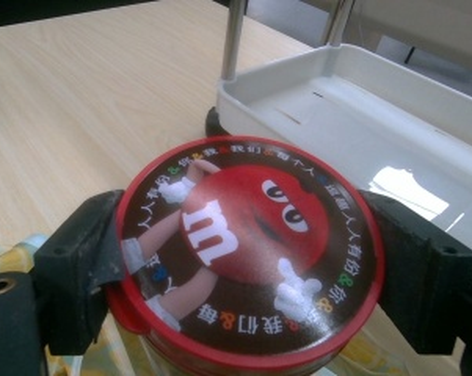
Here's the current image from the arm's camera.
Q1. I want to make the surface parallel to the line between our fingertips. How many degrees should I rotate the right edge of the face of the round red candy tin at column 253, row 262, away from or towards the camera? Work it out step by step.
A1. Normal (right, down, forward): [0.12, -0.60, -0.79]
Line between the fingertips: [1.00, 0.01, 0.09]
Result: Turn it towards the camera by 2 degrees

